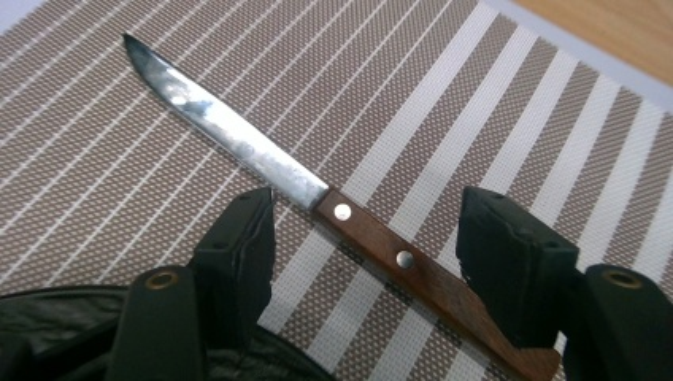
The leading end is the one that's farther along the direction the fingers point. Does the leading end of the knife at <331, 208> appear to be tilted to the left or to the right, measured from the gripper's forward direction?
left
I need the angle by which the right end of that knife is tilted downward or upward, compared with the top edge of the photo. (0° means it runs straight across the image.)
down by 38°
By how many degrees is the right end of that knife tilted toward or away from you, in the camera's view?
toward by 12°
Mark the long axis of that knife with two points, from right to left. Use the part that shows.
<550, 379> and <119, 41>
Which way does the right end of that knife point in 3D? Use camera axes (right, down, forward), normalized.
x=0.78, y=0.60, z=-0.15
